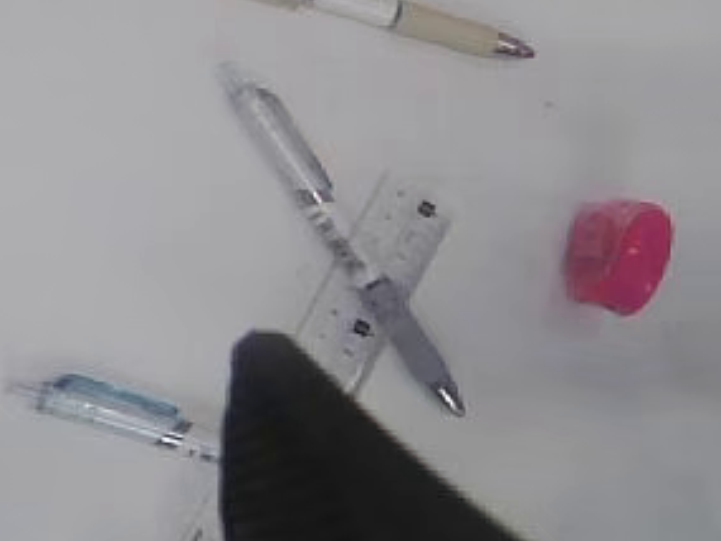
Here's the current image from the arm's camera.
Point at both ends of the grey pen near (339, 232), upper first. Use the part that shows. (230, 62) and (458, 417)
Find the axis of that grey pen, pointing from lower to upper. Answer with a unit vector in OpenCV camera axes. (-0.51, -0.85, -0.12)
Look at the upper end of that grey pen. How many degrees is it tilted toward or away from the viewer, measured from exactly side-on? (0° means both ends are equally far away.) Toward by 5 deg.
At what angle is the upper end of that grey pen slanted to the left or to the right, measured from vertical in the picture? Left by 33 deg.
